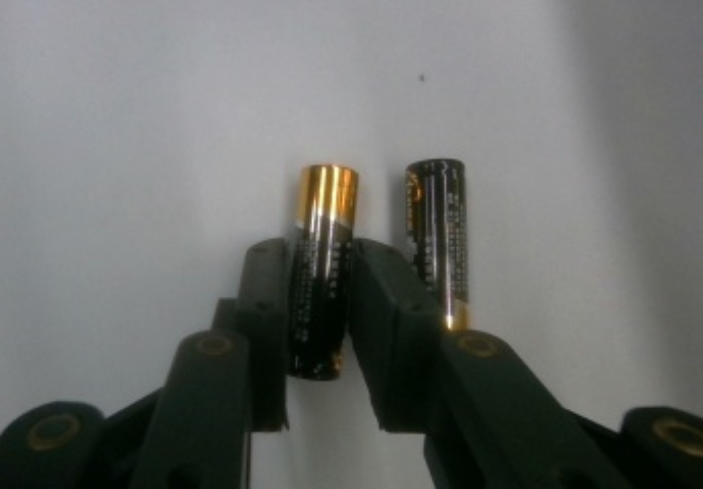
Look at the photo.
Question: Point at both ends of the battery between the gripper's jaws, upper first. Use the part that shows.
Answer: <326, 165> and <313, 379>

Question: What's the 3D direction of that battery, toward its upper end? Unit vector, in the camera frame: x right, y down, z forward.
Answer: [0.05, -1.00, 0.07]

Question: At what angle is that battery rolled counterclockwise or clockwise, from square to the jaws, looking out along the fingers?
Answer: 4 degrees CW

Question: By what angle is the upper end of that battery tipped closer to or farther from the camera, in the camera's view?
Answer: 1 degree farther

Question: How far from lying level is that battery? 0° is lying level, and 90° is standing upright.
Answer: 1 degree

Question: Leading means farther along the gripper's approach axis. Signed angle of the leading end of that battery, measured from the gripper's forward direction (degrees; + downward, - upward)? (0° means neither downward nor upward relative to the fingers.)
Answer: -69

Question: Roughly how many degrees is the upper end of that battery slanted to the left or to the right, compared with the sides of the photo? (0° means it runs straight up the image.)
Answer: 3 degrees right

